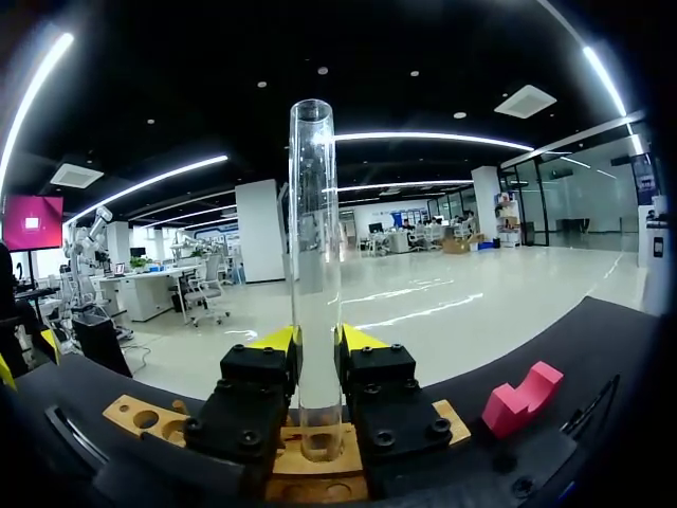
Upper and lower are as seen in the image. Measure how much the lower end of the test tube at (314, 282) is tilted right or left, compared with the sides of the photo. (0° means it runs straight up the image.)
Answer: 2 degrees right
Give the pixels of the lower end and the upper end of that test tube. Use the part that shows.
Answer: (323, 461) and (311, 99)
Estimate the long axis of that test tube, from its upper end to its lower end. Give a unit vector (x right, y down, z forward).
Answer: (0.03, 1.00, -0.01)
